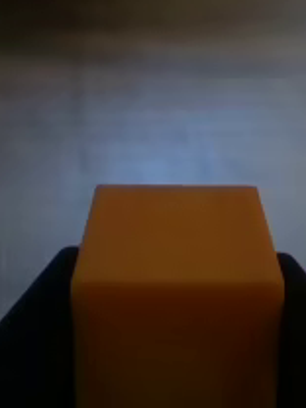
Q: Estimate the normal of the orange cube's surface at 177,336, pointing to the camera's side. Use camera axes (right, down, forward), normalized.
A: (-0.01, 0.44, -0.90)
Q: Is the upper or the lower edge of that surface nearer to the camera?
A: The upper edge
